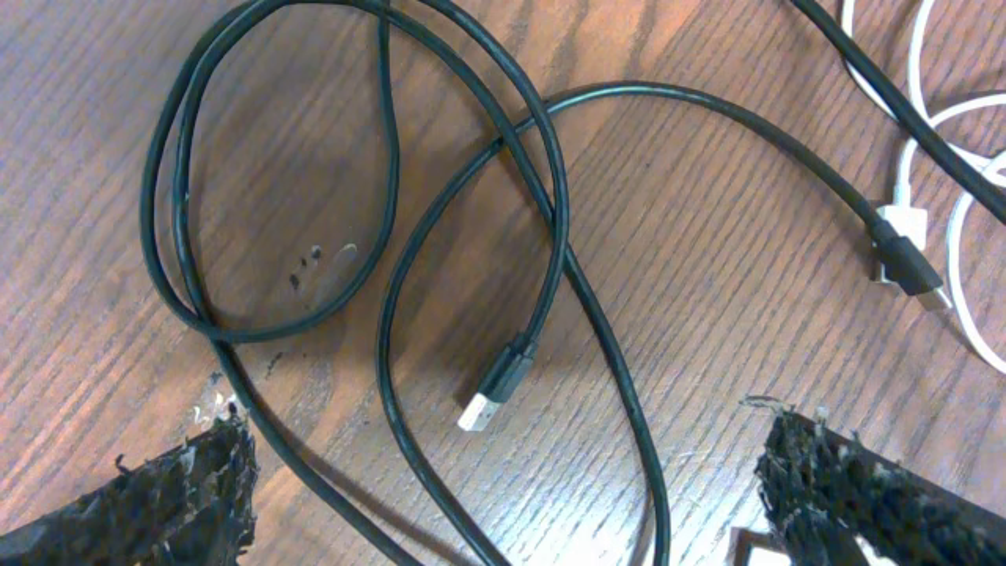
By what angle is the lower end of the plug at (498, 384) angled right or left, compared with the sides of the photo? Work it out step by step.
Ends: lower (465, 431); upper (530, 339)
Result: Left by 35 degrees
